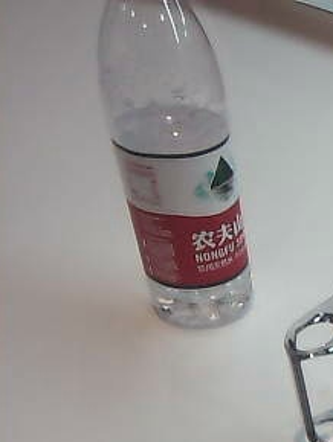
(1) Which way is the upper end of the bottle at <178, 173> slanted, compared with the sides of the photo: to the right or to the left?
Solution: To the left.
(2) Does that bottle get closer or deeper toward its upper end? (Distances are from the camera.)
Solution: Closer.
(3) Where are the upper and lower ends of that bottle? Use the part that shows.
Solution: <146, 0> and <207, 326>
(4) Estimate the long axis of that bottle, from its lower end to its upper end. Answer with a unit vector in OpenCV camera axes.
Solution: x=-0.13, y=-0.82, z=-0.56
